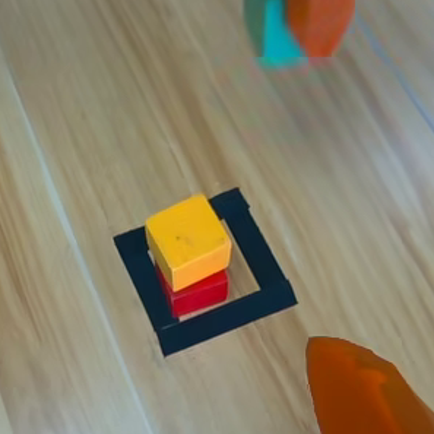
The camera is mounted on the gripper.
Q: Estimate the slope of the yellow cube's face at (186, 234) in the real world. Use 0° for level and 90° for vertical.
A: 1°
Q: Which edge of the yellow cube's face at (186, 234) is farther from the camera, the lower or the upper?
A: Upper
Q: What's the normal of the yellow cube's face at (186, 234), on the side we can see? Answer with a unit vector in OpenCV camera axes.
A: (0.01, -0.47, -0.88)
